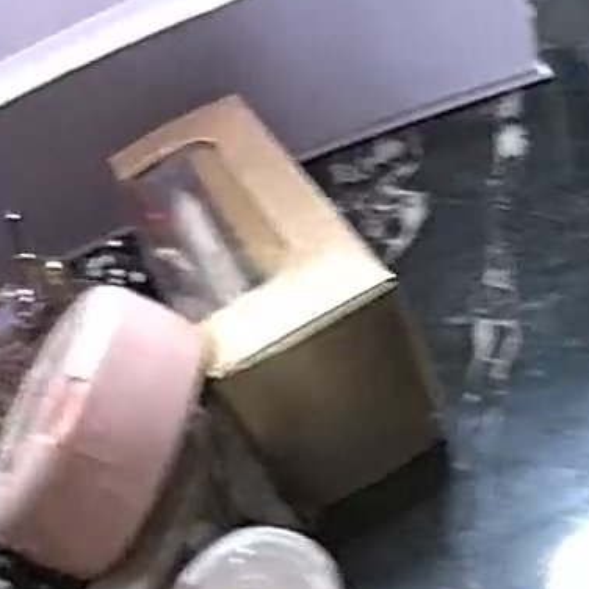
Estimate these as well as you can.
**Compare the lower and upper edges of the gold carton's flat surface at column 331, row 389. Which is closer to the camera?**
the upper edge

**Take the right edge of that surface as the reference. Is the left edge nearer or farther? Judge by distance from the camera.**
nearer

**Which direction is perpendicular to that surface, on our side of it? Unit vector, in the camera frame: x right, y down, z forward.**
x=0.35, y=0.49, z=-0.79

